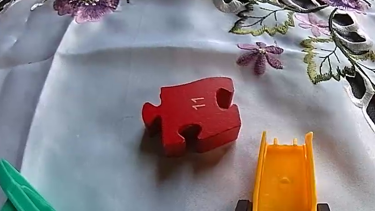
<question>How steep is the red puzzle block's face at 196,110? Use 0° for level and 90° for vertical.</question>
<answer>1 degree</answer>
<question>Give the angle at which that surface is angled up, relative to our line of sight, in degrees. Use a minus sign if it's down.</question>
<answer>32</answer>
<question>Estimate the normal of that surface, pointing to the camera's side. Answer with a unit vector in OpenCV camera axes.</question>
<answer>(-0.01, -0.54, -0.84)</answer>
